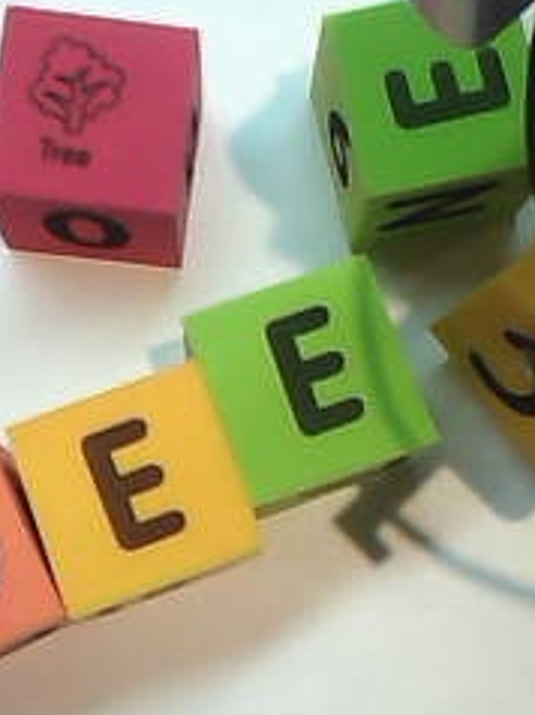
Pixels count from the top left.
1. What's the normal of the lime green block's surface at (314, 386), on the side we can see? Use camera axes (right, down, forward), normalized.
(0.06, -0.18, -0.98)
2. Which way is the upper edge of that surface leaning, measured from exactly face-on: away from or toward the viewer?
away
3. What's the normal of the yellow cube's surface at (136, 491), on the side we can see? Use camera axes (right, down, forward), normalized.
(0.05, -0.20, -0.98)
